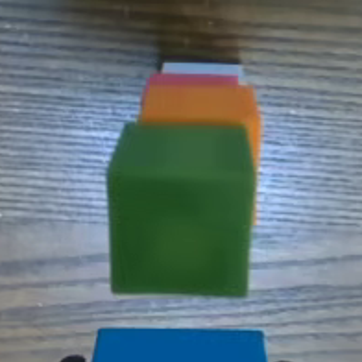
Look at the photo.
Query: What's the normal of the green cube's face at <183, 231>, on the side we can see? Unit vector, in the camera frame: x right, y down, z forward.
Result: x=-0.02, y=0.33, z=-0.95
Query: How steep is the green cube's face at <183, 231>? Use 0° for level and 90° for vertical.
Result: 3 degrees
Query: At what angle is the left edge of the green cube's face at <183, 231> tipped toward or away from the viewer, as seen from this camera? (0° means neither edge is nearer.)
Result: 1 degree away from the viewer
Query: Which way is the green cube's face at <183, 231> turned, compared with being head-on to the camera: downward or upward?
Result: downward
